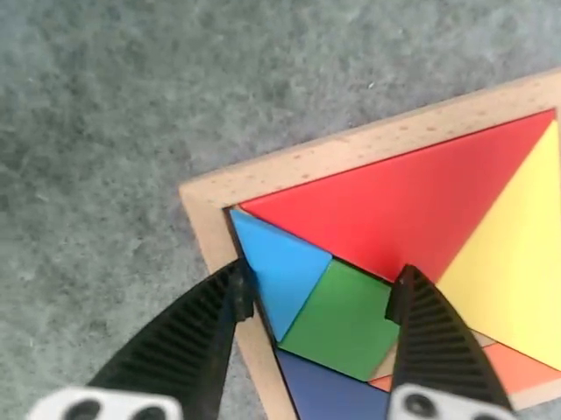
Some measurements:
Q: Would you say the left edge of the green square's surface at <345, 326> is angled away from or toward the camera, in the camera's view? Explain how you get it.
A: Normal (right, down, forward): x=0.11, y=0.32, z=-0.94
Result: toward
